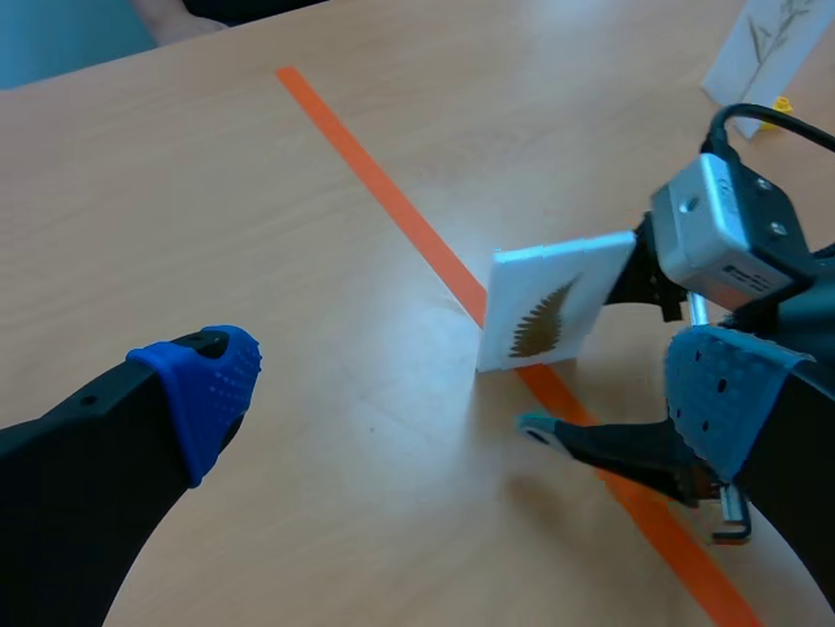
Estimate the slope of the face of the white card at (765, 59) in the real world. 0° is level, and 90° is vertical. 86°
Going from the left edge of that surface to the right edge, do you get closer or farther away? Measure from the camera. closer
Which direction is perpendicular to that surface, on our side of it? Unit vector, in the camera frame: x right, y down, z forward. x=-0.97, y=0.16, z=-0.17
